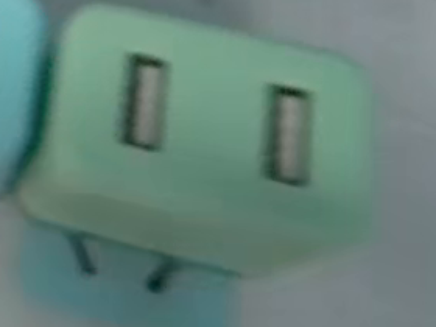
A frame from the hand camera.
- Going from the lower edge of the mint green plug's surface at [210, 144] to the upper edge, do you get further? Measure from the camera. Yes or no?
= yes
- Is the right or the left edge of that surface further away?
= right
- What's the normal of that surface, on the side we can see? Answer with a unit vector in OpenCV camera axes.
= (0.26, -0.18, -0.95)
